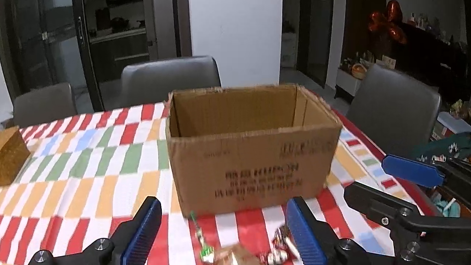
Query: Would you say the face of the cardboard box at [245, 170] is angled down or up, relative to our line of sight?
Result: down
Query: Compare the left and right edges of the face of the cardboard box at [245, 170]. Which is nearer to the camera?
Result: left
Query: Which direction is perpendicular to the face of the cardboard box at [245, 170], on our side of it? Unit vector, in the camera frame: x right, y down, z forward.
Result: x=0.18, y=0.55, z=-0.82
